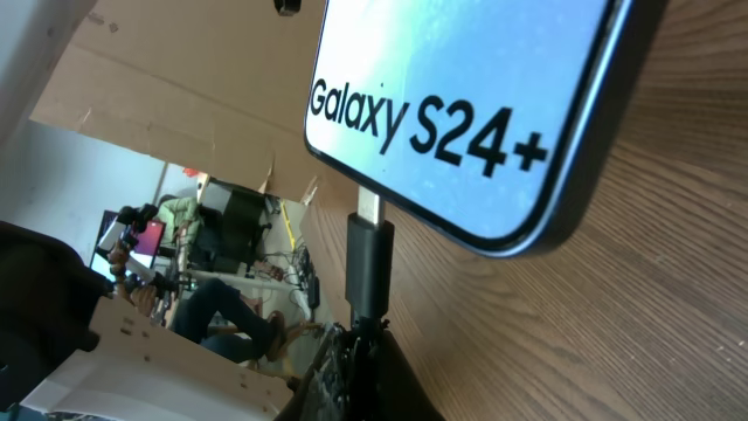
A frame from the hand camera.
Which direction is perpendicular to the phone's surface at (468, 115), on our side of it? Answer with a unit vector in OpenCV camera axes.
[-0.80, -0.12, -0.59]
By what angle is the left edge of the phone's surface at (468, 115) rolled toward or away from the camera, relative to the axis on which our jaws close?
53° away
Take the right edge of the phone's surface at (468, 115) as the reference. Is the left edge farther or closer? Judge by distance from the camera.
Farther
